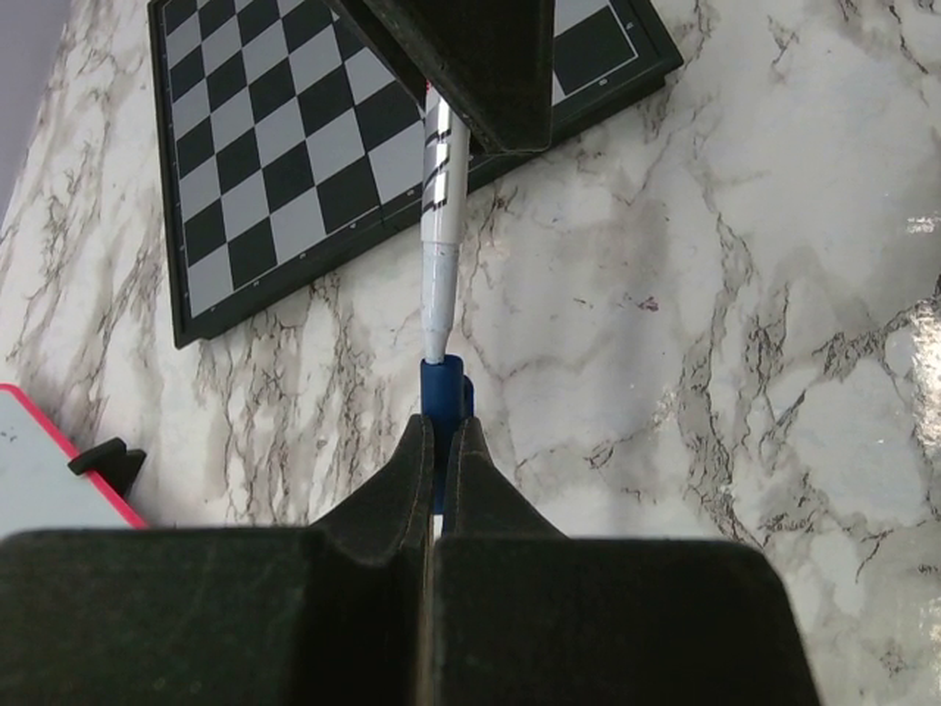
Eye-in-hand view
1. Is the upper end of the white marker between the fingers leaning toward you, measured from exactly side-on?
Yes.
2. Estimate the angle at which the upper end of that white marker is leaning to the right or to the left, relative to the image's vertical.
3° to the right.
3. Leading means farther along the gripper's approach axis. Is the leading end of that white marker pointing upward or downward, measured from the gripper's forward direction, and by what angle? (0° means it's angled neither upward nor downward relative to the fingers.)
65° upward.
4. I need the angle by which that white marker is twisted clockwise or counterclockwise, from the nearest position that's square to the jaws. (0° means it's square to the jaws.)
5° clockwise.
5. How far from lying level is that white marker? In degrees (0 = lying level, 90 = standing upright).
33°.
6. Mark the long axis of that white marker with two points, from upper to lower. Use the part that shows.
(450, 88) and (436, 364)
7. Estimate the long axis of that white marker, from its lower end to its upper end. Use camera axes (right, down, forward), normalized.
x=0.07, y=-0.91, z=-0.41
